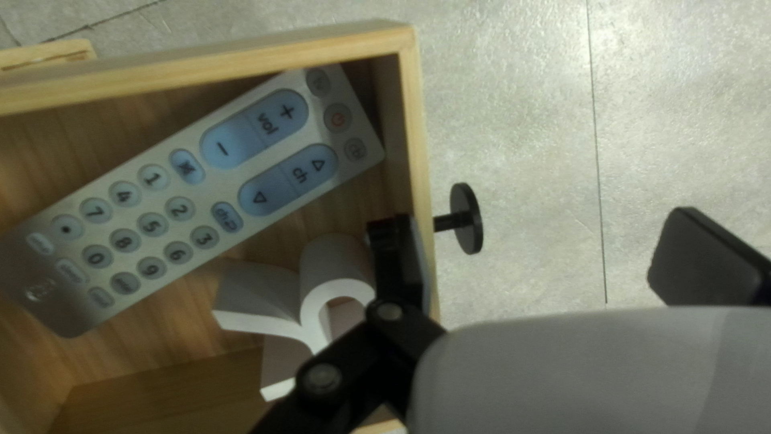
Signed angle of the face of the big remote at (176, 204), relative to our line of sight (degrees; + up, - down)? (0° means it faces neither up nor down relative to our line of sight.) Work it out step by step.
Normal (right, down, forward): x=0.19, y=0.42, z=-0.89
Result: -24
